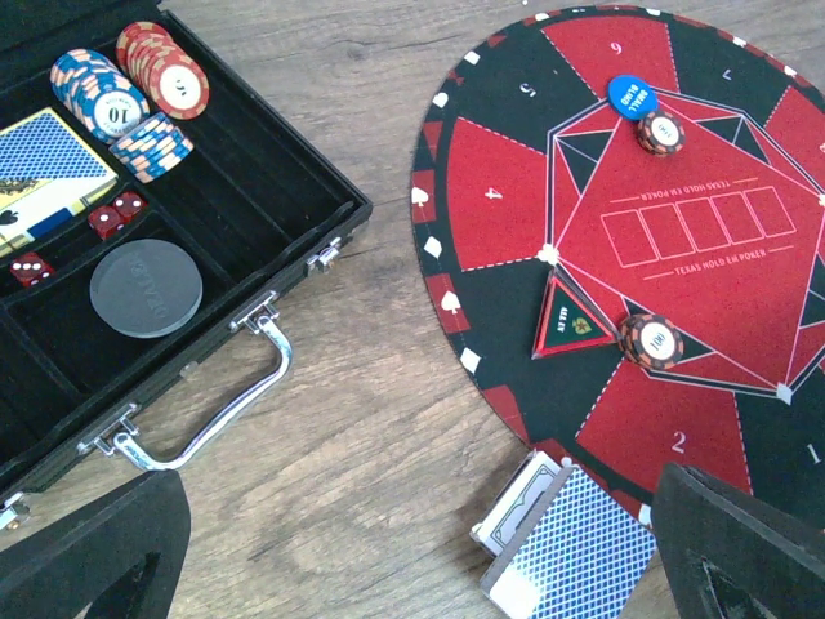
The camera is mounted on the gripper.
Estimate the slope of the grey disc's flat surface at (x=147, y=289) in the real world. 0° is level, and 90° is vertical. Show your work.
Normal (right, down, forward): [0.18, -0.32, -0.93]
Up: [0.18, -0.34, -0.92]
Result: 1 degree

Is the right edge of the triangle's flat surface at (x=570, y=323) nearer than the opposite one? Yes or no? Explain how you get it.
Normal (right, down, forward): [0.19, -0.35, -0.92]
Result: no

